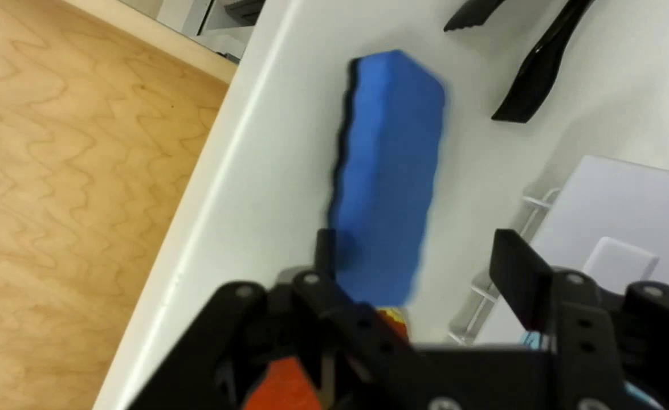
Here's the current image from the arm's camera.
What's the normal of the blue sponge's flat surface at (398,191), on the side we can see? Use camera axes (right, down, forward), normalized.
(0.64, 0.09, -0.77)
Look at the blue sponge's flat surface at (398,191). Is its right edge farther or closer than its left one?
farther
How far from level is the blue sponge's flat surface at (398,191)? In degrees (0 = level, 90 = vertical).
15 degrees
